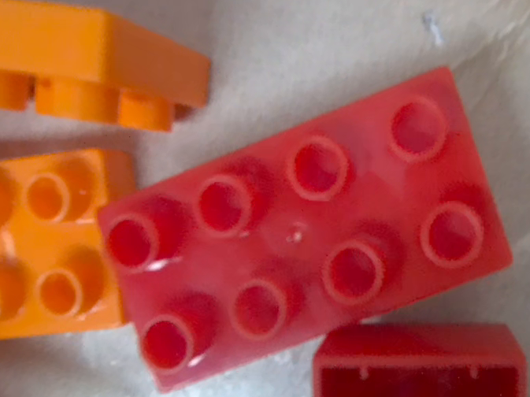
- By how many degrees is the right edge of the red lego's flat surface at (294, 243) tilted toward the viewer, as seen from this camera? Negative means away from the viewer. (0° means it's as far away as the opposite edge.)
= 19
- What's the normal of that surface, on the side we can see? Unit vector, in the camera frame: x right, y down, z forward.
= (-0.38, 0.02, -0.93)
